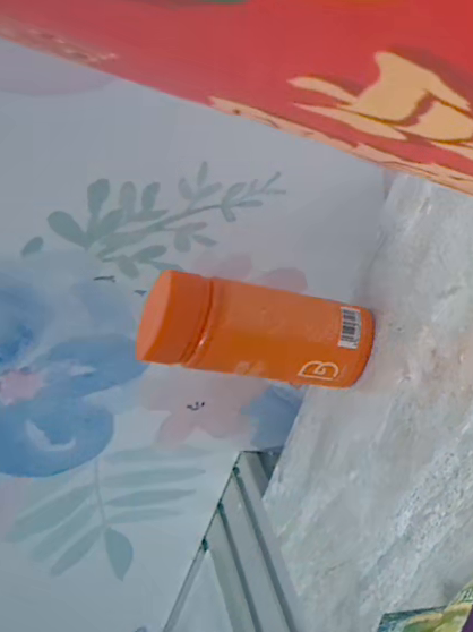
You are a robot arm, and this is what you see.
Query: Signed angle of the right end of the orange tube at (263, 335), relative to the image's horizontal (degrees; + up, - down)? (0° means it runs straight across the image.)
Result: -11
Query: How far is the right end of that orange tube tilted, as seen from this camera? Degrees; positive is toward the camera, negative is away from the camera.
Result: -14
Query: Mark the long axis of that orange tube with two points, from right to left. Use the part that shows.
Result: (369, 355) and (142, 312)
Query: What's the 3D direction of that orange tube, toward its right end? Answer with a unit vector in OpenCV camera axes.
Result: [0.94, 0.25, 0.22]
